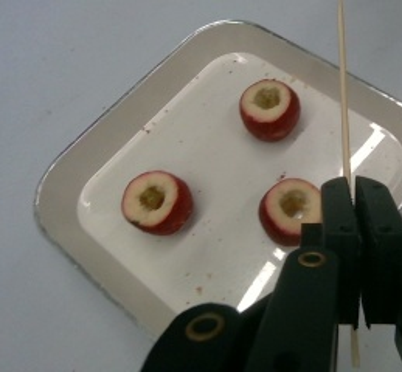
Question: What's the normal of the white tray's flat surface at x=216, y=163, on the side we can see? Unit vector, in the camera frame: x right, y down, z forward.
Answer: x=-0.35, y=-0.37, z=-0.86

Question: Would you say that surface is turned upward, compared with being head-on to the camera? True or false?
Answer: True.

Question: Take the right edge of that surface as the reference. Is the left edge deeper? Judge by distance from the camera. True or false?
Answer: True.

